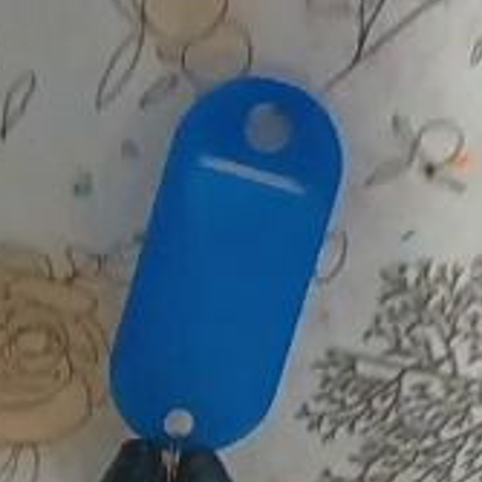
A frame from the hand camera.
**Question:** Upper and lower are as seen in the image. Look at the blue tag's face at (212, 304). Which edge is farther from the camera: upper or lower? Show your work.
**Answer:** Normal (right, down, forward): (0.08, 0.26, -0.96)
Result: lower

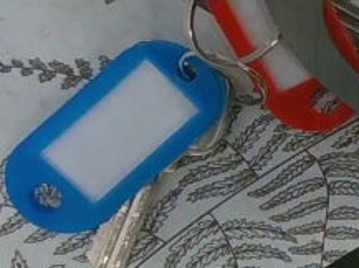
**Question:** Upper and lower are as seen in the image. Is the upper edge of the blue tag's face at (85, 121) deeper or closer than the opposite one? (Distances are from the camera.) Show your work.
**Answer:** Normal (right, down, forward): (-0.25, 0.26, -0.93)
Result: closer

